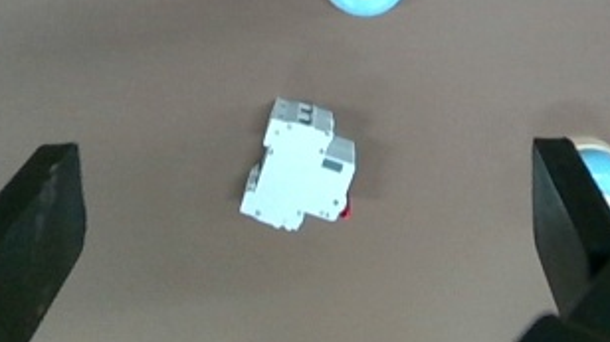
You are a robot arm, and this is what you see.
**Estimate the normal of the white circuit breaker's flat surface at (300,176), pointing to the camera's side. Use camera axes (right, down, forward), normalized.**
(-0.05, 0.46, -0.88)

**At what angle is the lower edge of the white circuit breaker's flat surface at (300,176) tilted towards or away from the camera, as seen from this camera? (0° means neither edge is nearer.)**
28 degrees away from the camera.

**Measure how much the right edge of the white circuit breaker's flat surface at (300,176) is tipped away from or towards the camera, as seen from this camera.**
3 degrees towards the camera.

